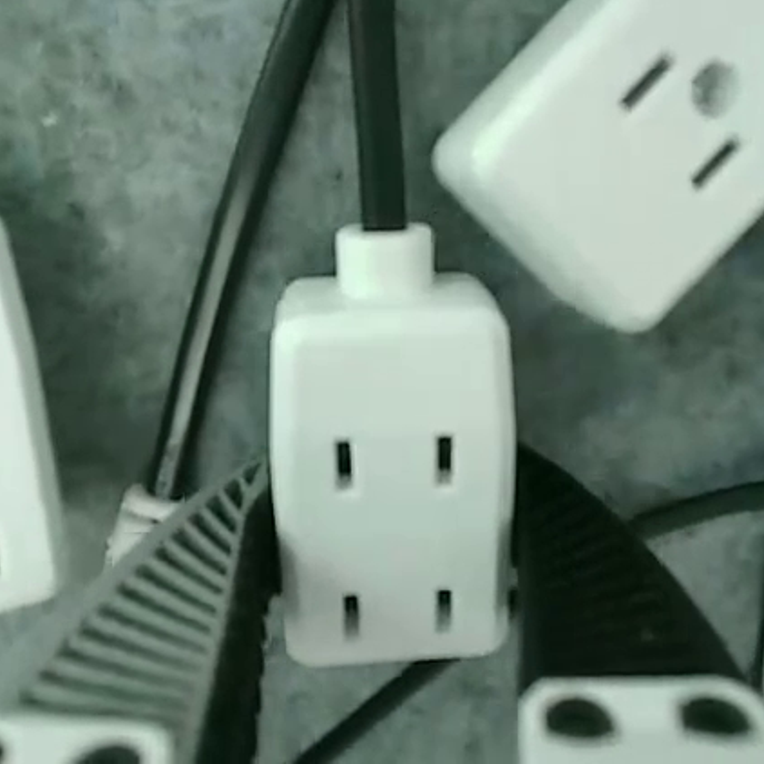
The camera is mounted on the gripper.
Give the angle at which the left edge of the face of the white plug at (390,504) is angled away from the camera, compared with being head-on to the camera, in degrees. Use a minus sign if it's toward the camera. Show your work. Normal (right, down, forward): (0.01, 0.36, -0.93)
Result: -1
